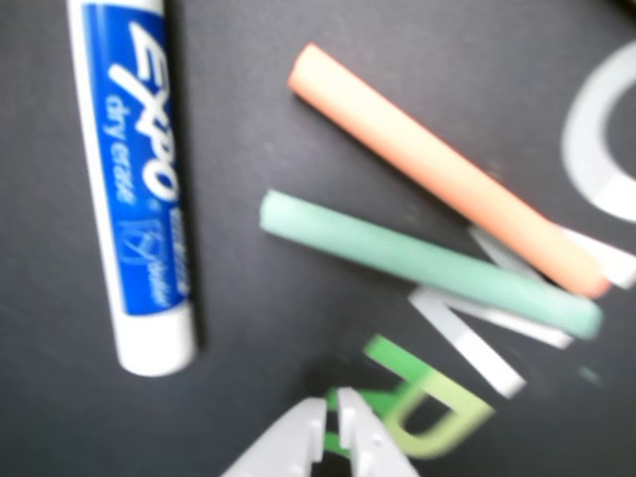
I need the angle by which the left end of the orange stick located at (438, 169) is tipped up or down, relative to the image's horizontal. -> 37° up
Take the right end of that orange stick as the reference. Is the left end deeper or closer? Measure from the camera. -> closer
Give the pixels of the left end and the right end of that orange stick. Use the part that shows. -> (295, 62) and (603, 292)
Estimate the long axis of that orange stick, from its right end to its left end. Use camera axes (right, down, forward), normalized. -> [-0.82, -0.56, -0.11]
